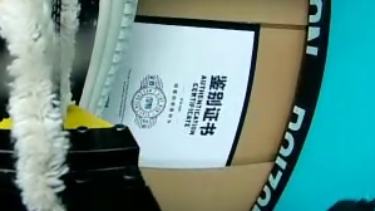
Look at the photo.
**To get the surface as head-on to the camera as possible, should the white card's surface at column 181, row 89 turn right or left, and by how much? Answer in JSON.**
{"turn": "left", "degrees": 10}

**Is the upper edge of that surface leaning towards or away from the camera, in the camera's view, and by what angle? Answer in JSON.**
{"direction": "towards", "degrees": 15}

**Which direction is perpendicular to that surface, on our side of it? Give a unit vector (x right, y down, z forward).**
[0.18, 0.32, -0.93]

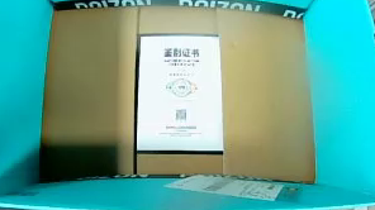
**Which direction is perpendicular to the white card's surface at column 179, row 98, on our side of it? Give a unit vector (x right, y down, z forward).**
[0.02, -0.18, -0.98]

